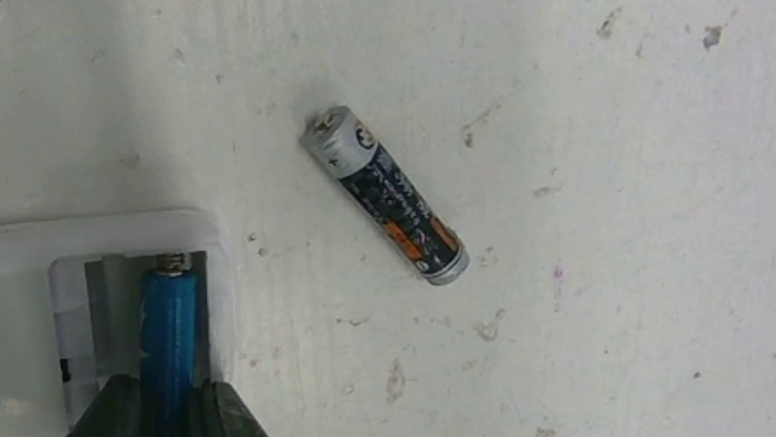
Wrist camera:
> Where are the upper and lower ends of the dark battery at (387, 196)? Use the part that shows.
(320, 115) and (455, 278)
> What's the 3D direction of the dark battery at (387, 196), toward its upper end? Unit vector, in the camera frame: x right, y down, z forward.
(-0.56, -0.68, -0.49)
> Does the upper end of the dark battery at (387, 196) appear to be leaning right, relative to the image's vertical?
No.
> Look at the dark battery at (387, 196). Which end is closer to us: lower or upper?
Upper.
